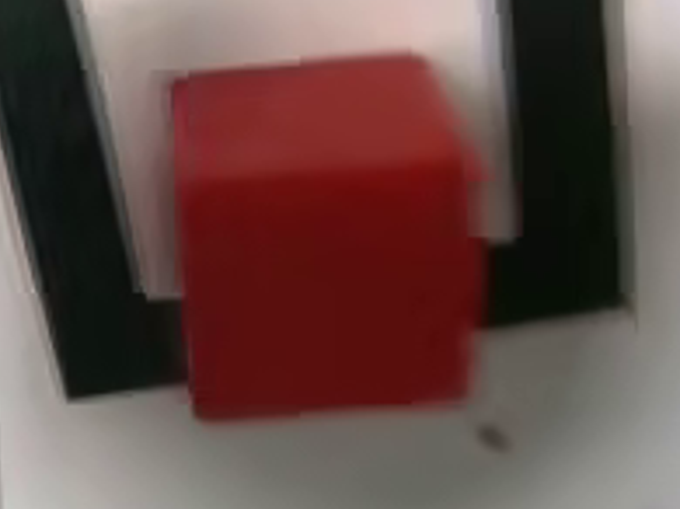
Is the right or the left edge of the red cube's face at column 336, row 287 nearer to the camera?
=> Left.
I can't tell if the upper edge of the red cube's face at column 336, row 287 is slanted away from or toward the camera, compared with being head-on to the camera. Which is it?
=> Toward.
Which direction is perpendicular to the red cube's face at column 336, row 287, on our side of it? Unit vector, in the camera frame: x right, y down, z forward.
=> (0.14, 0.50, -0.86)
